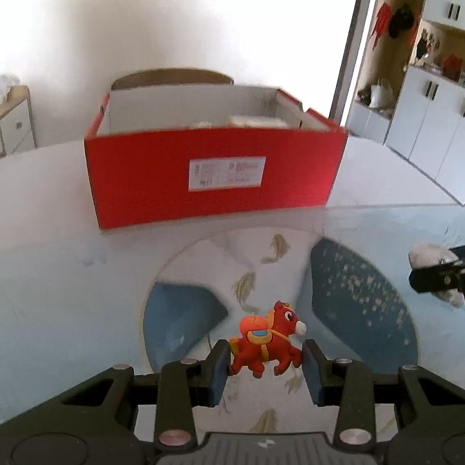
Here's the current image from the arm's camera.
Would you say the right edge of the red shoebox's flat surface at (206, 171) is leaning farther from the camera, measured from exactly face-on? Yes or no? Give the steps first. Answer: Normal (right, down, forward): (0.26, 0.66, -0.70)
Result: Yes
